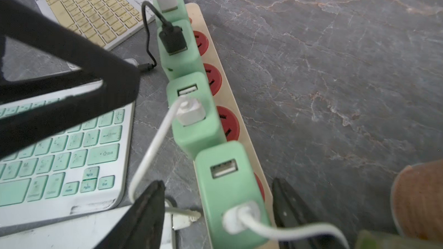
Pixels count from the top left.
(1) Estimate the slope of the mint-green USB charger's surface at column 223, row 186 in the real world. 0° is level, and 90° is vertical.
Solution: 3 degrees
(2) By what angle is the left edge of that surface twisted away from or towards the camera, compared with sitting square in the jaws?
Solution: 5 degrees away
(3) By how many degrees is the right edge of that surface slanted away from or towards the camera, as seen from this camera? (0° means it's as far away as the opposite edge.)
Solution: 3 degrees towards
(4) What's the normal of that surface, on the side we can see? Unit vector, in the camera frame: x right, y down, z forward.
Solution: [-0.07, -0.36, -0.93]
